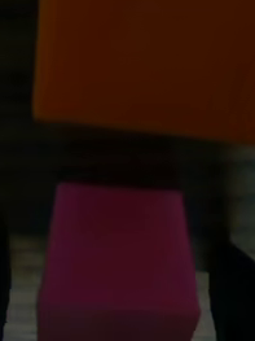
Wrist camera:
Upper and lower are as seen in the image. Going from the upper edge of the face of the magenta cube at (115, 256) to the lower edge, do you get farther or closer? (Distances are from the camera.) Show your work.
Normal (right, down, forward): x=0.12, y=-0.73, z=-0.68
Result: Closer

